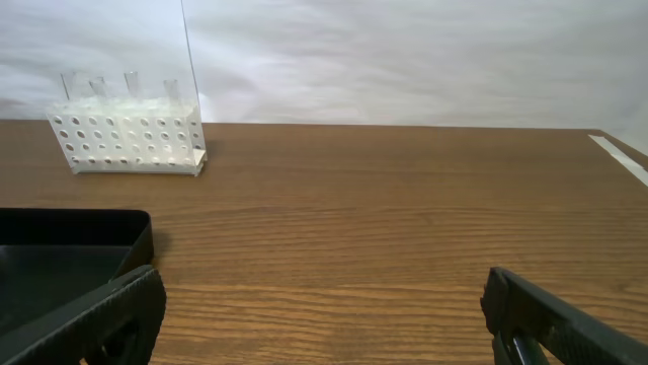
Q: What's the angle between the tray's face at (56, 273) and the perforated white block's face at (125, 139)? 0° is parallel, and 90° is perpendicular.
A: 88°
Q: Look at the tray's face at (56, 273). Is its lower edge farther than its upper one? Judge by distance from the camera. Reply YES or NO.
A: NO
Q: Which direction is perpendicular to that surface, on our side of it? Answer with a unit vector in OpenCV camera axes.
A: [0.04, -0.83, -0.55]
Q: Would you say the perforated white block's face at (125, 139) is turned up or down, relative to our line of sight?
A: Down
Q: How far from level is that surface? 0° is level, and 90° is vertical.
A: 88°
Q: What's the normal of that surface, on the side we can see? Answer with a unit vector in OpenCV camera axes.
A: [0.00, 0.52, -0.85]
